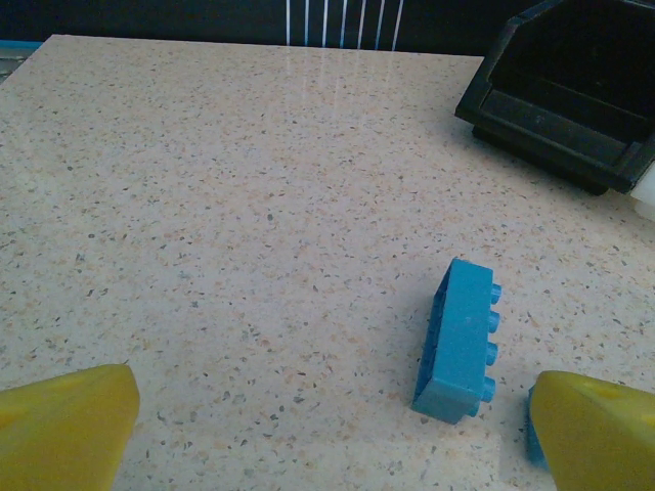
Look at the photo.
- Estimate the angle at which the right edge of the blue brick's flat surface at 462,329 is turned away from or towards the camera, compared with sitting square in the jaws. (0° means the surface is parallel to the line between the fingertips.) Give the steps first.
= Normal (right, down, forward): x=0.04, y=-0.66, z=-0.75
Line between the fingertips: x=1.00, y=0.00, z=-0.02
Result: 3° away from the camera
